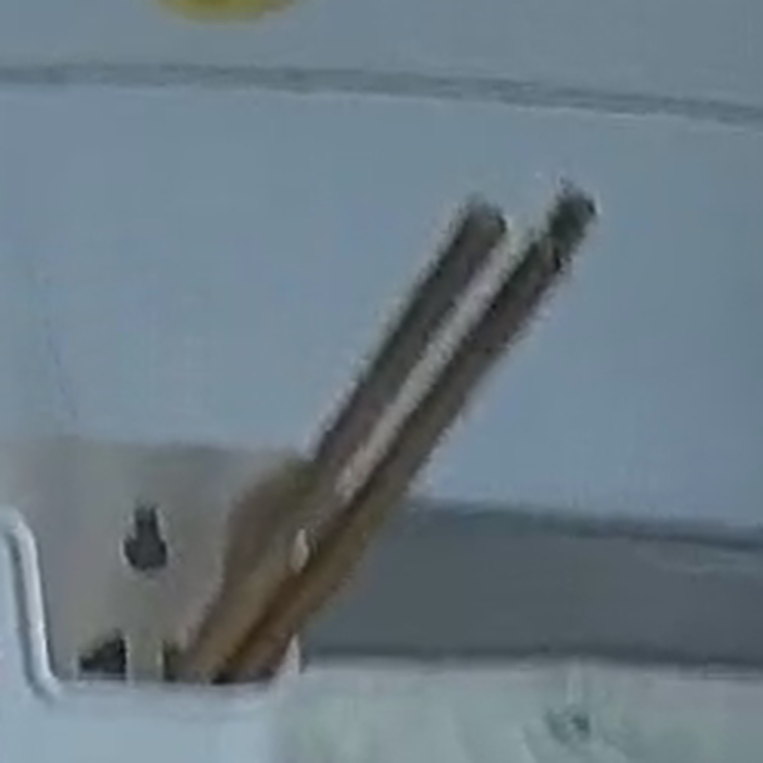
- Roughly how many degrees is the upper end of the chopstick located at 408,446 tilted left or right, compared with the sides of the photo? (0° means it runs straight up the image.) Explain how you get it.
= Ends: upper 588,199; lower 223,694
Result: 36 degrees right
